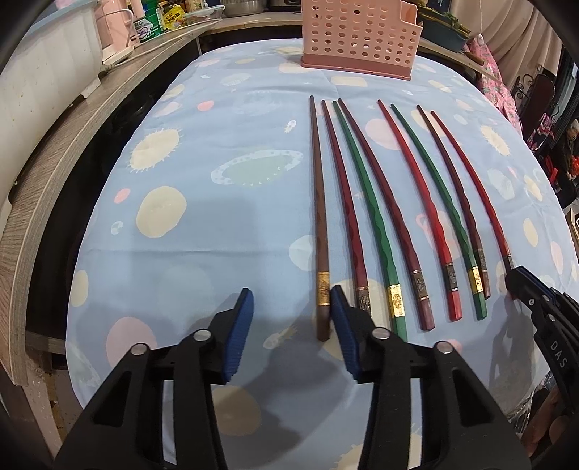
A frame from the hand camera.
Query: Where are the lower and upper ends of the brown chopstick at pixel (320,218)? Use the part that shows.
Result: (323,342) and (311,95)
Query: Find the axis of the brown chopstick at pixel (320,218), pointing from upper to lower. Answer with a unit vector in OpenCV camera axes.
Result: [-0.03, 0.90, -0.43]
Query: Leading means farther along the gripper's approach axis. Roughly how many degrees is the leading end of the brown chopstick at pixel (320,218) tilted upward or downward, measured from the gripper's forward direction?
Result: Upward by 49°.
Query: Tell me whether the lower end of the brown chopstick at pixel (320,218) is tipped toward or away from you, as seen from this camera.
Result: Toward me.
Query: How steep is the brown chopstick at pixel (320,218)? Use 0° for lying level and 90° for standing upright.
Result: 0°.
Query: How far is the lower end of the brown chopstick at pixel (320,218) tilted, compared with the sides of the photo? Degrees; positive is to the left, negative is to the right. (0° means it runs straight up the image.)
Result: -3
